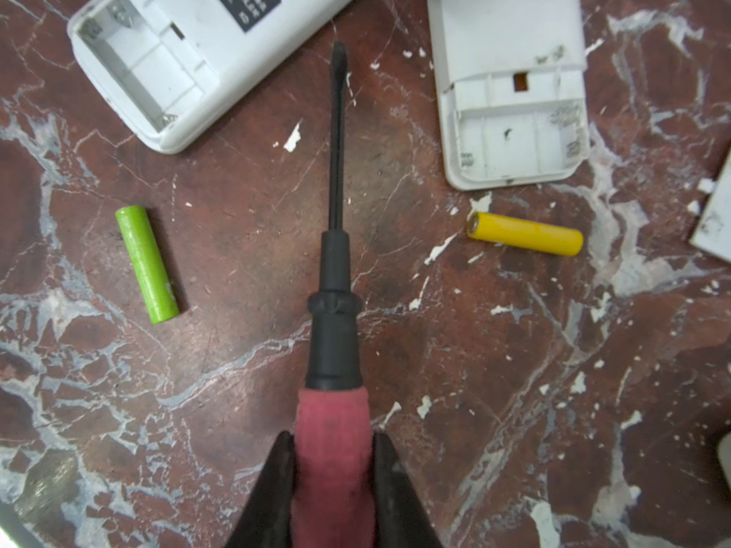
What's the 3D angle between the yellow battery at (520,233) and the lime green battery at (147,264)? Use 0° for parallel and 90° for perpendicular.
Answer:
61°
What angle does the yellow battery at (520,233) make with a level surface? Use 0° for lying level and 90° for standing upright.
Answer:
0°
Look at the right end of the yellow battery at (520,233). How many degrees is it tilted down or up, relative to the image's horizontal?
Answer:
down by 12°
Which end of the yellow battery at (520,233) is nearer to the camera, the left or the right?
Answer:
left
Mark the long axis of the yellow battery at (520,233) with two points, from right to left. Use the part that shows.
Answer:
(582,246) and (467,222)
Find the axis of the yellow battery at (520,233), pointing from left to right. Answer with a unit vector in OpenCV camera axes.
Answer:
(0.97, 0.17, 0.16)
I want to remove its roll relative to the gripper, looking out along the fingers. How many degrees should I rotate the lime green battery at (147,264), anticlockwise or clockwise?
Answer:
turn it clockwise by 21°
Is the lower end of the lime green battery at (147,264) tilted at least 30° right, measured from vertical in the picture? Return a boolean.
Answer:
false
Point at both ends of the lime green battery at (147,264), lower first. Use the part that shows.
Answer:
(165,320) and (128,206)
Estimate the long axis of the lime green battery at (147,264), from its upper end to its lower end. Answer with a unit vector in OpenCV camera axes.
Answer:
(0.32, 0.95, 0.07)
